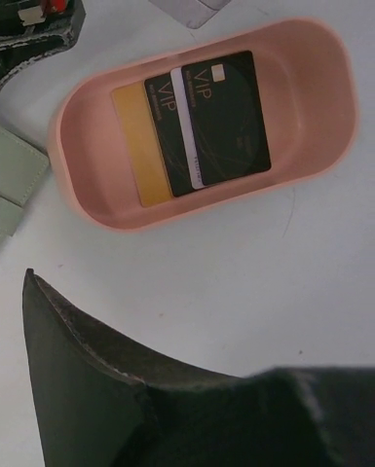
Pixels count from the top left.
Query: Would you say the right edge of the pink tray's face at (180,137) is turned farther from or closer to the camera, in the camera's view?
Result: farther from the camera
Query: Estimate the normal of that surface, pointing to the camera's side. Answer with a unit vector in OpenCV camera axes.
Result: [0.48, 0.09, -0.87]
